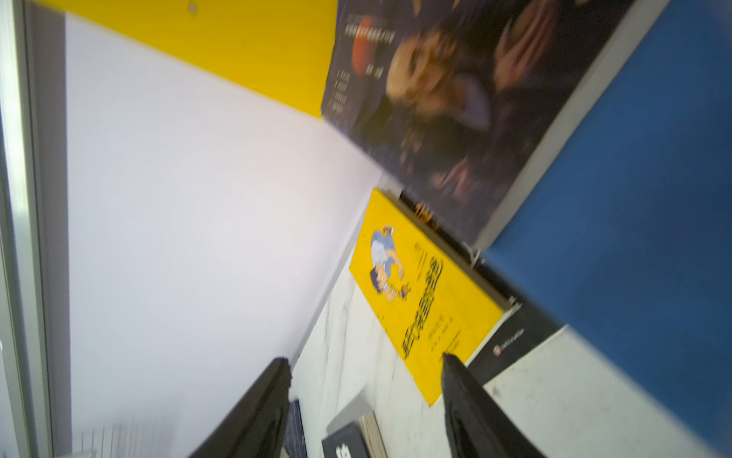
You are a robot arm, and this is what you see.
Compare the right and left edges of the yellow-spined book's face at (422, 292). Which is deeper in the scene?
the left edge

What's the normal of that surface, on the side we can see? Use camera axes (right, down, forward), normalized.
x=-0.83, y=0.03, z=-0.56

